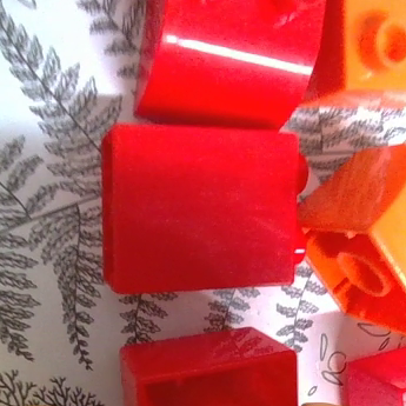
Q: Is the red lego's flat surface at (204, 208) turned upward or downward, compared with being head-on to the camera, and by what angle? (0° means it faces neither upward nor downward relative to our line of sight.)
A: downward by 1°
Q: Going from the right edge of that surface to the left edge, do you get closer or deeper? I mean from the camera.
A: closer
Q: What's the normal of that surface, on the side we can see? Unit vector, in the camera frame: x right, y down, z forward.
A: x=0.34, y=0.00, z=-0.94
